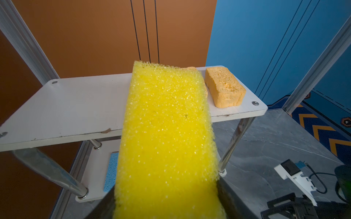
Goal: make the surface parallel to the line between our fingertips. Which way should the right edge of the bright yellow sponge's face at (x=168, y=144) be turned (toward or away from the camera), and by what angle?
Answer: turn it 10 degrees toward the camera
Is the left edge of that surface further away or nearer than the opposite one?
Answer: nearer
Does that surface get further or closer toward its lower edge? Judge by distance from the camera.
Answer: closer
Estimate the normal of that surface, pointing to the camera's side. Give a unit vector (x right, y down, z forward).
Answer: x=0.21, y=-0.49, z=-0.85
